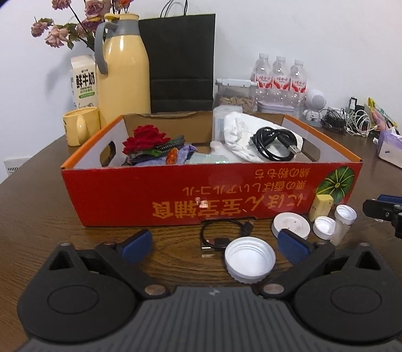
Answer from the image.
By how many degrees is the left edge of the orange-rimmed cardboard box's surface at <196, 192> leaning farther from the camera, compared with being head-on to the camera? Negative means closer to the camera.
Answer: -5
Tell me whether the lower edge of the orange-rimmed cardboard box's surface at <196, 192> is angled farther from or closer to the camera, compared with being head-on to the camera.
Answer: Farther.
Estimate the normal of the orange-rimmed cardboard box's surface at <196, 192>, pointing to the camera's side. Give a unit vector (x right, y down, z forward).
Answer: [0.09, 0.54, -0.84]
